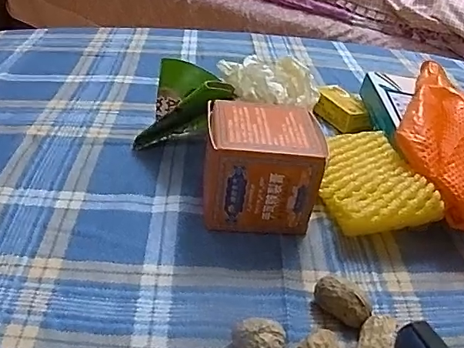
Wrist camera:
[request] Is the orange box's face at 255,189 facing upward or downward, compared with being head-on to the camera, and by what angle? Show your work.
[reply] Normal (right, down, forward): (0.02, 0.55, -0.83)
Result: down by 35°
